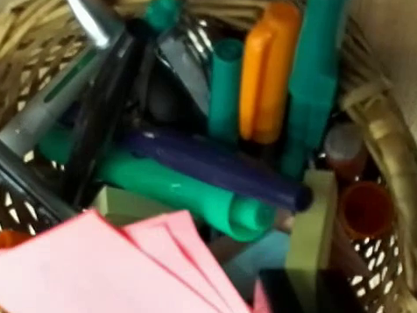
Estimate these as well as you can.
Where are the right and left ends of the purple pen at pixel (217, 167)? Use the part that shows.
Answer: (310, 204) and (124, 130)
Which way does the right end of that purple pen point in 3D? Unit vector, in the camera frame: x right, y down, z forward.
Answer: x=0.68, y=0.26, z=-0.68
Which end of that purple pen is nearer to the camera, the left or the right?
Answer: Right.
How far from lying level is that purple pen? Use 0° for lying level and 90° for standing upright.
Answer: 27 deg.
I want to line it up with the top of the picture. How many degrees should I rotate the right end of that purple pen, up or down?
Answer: Turn it 22 deg up.
